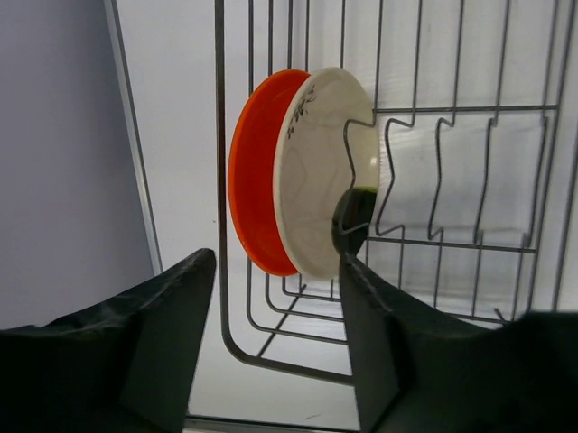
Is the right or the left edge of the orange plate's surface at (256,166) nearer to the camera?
the left edge
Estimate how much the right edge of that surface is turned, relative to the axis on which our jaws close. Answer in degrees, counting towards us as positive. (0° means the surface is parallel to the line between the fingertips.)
-42
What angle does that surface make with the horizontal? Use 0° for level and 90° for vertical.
59°
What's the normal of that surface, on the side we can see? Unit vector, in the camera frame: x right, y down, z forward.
[0.66, 0.11, -0.74]
